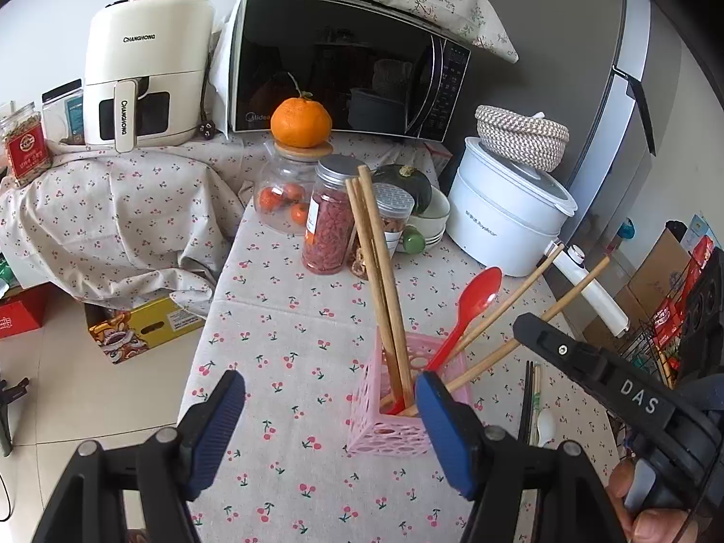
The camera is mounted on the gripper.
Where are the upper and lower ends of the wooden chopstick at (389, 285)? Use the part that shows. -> (361, 165) and (409, 406)
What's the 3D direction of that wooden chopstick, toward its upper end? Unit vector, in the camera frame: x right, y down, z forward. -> x=-0.22, y=-0.97, z=-0.12
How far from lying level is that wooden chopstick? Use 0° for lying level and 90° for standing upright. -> 46 degrees.
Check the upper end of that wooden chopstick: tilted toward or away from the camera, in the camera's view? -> Toward.
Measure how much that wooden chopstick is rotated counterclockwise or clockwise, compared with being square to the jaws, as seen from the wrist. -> Counterclockwise by 14 degrees.
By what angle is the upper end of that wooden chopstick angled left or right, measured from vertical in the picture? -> Left by 11 degrees.
